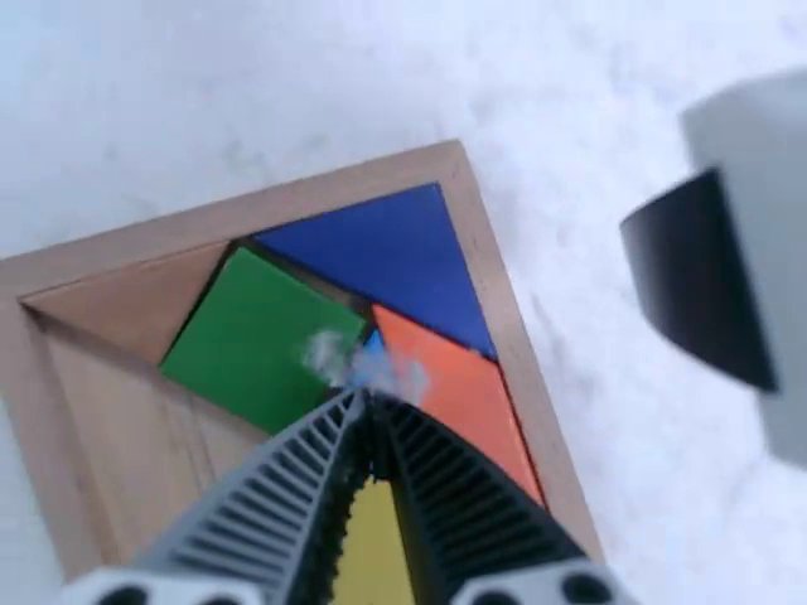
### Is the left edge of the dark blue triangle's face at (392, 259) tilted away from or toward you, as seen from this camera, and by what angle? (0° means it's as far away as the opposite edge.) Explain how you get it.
Normal (right, down, forward): (0.12, 0.00, -0.99)
Result: 6° toward.

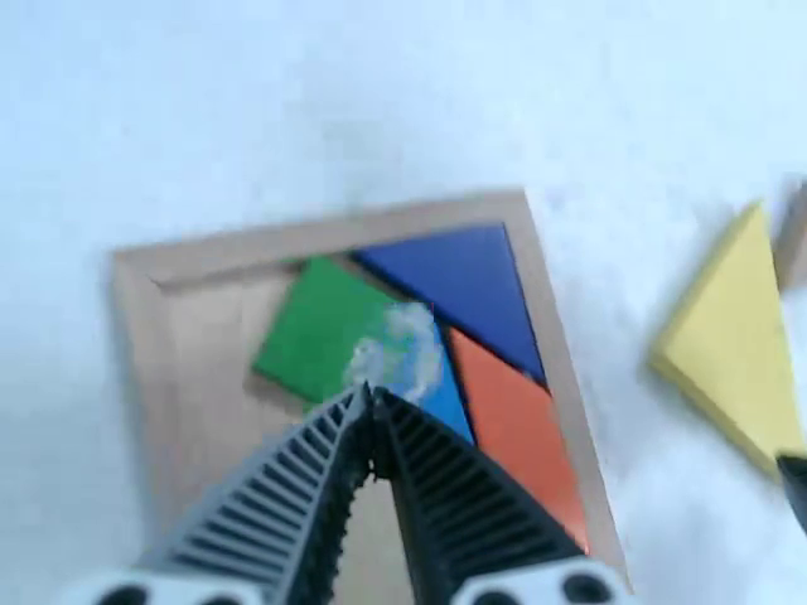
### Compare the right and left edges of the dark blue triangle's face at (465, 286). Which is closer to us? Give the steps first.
Normal (right, down, forward): (0.23, -0.12, -0.97)
Result: Left.

